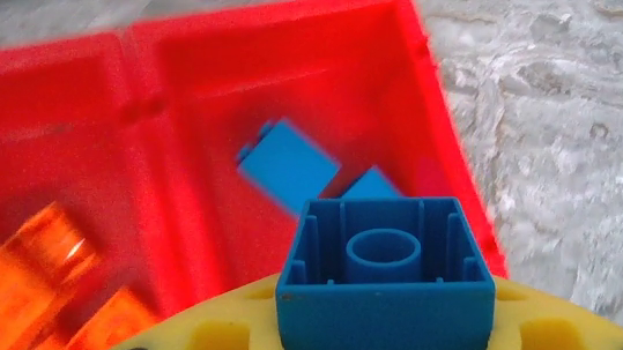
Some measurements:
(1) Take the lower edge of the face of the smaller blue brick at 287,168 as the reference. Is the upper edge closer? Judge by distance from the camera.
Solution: no
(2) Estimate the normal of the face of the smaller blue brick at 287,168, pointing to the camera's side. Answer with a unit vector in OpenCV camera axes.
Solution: (0.12, -0.14, -0.98)
